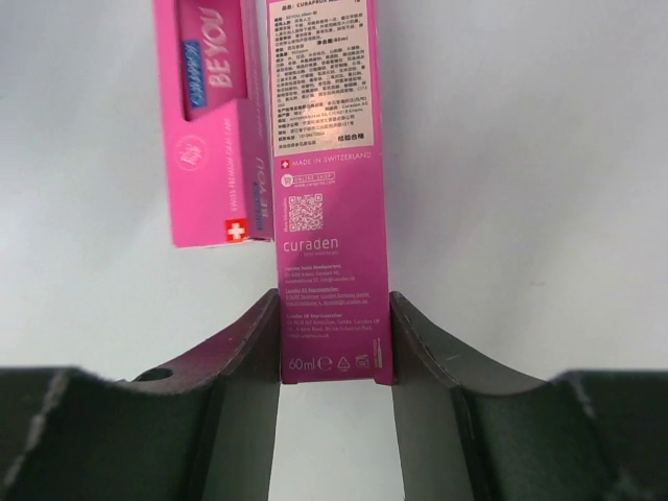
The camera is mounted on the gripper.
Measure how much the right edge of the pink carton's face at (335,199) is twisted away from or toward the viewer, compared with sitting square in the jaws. 11° toward the viewer
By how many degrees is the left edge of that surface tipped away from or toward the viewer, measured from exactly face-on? 12° away from the viewer
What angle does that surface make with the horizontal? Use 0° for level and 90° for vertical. 4°
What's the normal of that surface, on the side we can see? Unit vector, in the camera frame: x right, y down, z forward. x=-0.20, y=-0.07, z=-0.98
